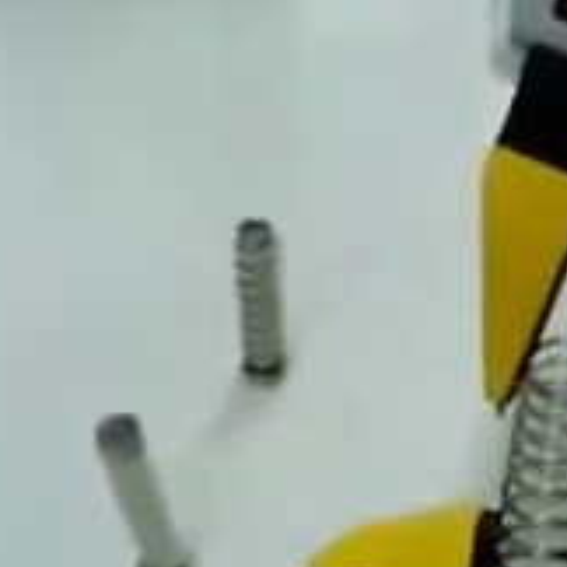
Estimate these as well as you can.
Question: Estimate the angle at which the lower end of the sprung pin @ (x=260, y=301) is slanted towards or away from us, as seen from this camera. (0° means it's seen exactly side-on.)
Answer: 39 degrees away

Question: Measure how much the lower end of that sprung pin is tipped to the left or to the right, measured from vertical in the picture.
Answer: 4 degrees right

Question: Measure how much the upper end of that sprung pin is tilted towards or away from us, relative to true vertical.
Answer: 1 degree towards

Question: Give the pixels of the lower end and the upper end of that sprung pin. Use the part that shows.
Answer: (x=267, y=383) and (x=255, y=218)

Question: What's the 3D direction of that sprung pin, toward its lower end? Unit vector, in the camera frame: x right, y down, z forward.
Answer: x=0.03, y=0.80, z=0.61

